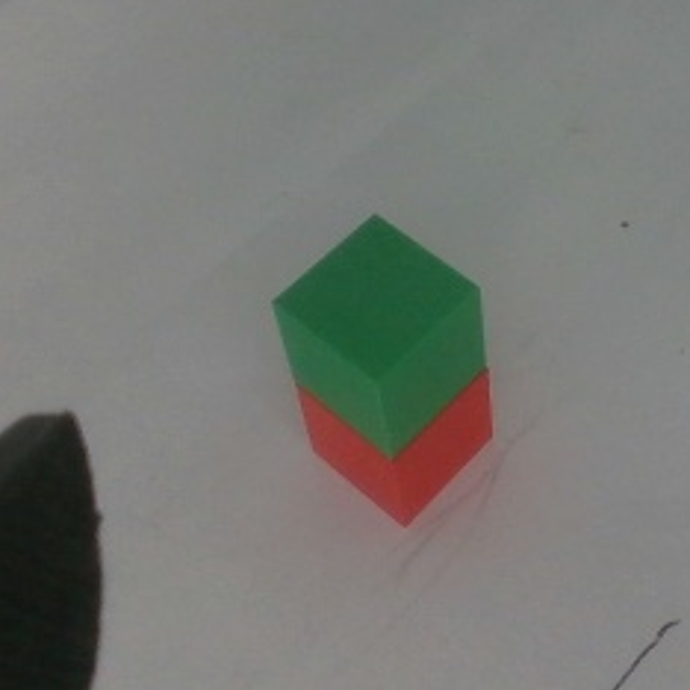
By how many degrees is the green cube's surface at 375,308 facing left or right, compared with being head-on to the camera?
left by 6 degrees

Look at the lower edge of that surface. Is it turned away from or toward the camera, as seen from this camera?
toward

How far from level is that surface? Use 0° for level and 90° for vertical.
6 degrees

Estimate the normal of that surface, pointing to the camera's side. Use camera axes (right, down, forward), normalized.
[-0.11, -0.49, -0.86]

